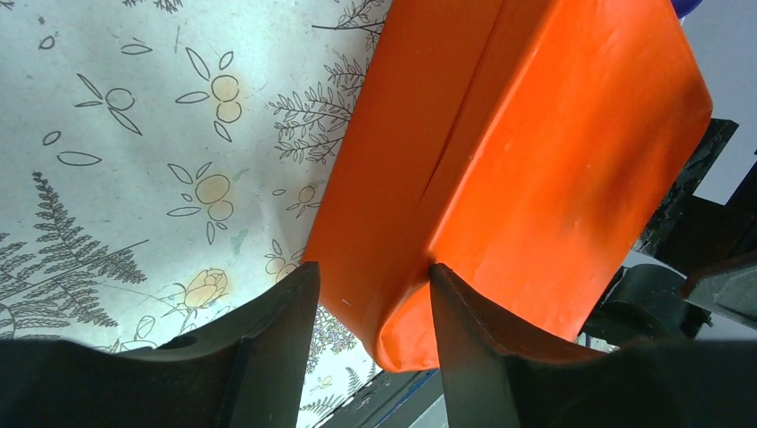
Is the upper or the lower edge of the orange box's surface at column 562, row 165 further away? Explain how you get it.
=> Normal (right, down, forward): x=0.56, y=0.40, z=-0.73
Result: The lower edge
